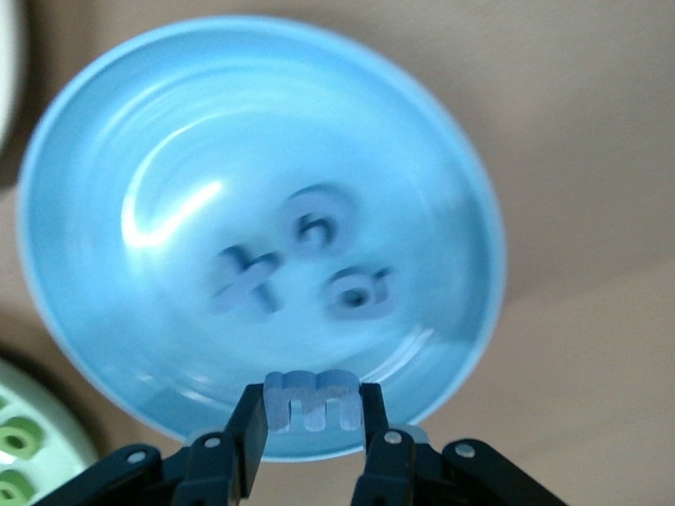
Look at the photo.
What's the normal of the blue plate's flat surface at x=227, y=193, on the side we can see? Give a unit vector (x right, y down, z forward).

(-0.06, 0.37, -0.93)

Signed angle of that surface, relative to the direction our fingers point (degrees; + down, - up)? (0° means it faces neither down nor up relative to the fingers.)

15

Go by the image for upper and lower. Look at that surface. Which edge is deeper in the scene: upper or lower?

lower

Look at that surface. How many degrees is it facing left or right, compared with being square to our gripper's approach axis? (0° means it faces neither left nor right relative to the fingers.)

4° left

